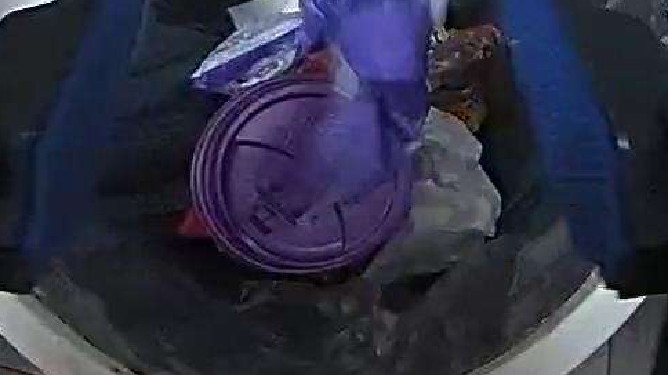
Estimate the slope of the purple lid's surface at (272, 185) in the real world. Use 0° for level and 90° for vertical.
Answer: 3 degrees.
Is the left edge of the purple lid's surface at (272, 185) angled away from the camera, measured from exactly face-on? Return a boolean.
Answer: True
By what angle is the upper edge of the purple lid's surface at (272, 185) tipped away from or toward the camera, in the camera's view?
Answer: Toward by 2 degrees.
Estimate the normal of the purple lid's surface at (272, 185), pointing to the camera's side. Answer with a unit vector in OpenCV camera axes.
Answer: [-0.08, 0.03, -1.00]
